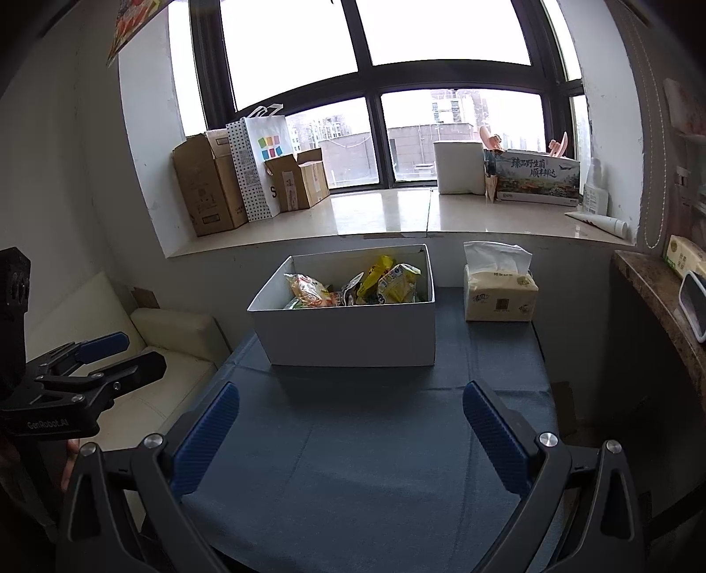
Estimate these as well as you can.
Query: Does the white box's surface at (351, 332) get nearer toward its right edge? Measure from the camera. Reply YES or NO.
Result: YES
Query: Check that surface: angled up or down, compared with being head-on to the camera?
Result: down
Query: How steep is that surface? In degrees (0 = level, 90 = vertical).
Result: 90 degrees
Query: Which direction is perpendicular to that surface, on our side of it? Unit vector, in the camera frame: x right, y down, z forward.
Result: [-0.16, 0.50, -0.85]
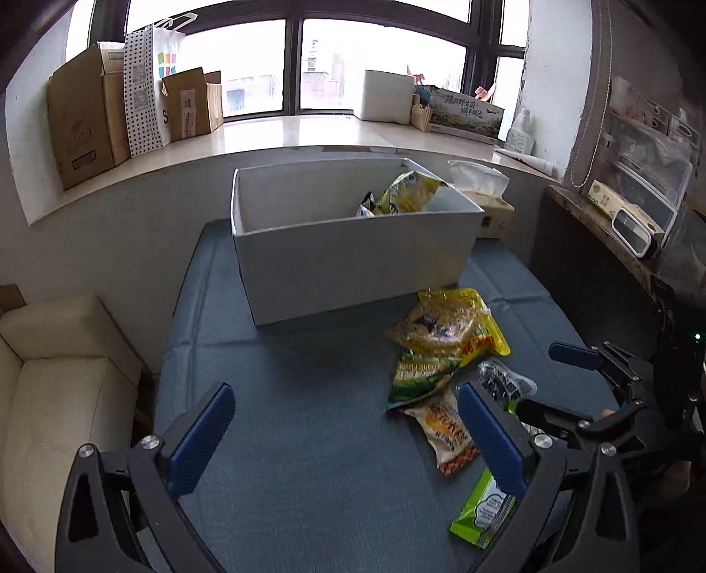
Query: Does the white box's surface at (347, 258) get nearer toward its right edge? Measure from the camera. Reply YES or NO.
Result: NO
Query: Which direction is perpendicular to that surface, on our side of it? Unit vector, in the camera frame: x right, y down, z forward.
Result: [0.34, 0.65, -0.68]
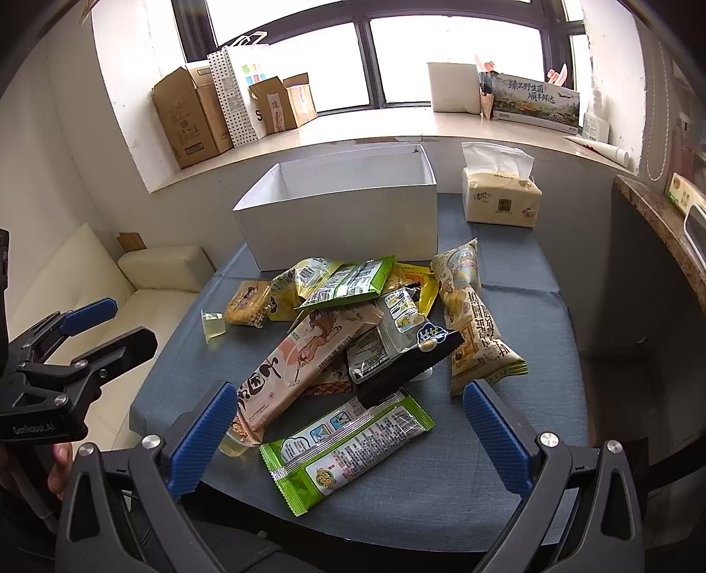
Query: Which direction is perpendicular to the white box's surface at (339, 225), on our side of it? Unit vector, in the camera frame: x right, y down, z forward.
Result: [-0.12, 0.70, -0.71]
